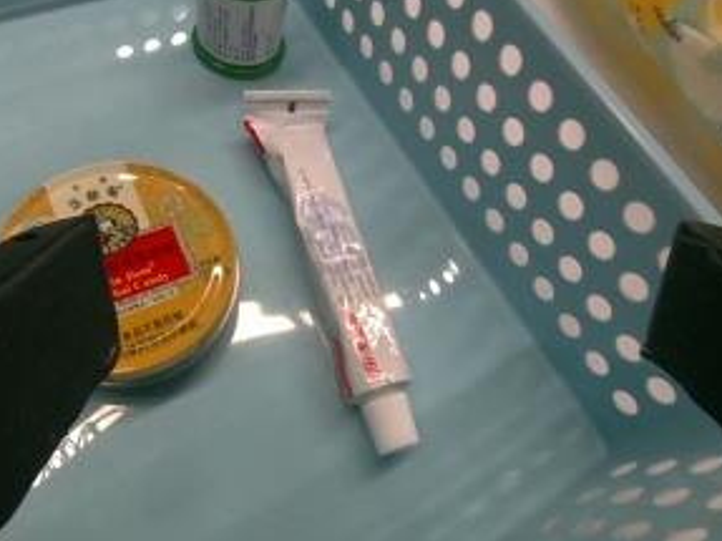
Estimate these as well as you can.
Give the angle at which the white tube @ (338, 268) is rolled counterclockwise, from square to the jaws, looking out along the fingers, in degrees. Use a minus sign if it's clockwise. 22
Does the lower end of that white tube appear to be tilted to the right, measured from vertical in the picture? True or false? True.
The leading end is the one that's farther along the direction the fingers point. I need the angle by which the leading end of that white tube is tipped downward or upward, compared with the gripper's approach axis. 48 degrees up.
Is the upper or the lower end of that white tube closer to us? Lower.
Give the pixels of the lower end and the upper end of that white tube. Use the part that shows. (398, 451) and (276, 81)
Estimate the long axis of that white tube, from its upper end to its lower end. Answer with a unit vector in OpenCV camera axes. [0.30, 0.86, -0.41]
